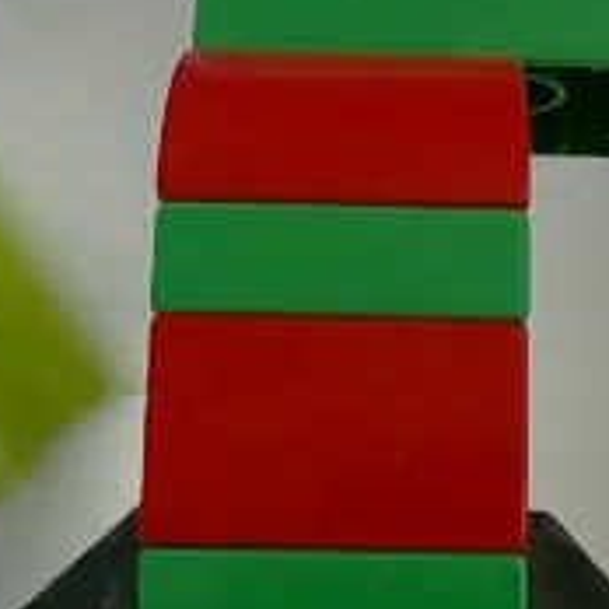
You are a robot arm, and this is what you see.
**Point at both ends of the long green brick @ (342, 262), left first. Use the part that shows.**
(152, 254) and (529, 270)

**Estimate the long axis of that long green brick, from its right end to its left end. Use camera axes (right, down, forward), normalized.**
[-1.00, -0.04, -0.03]

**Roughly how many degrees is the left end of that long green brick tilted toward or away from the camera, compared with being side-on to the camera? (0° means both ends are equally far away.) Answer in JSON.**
{"direction": "toward", "degrees": 3}

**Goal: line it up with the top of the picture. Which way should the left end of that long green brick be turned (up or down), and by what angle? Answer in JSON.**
{"turn": "down", "degrees": 2}

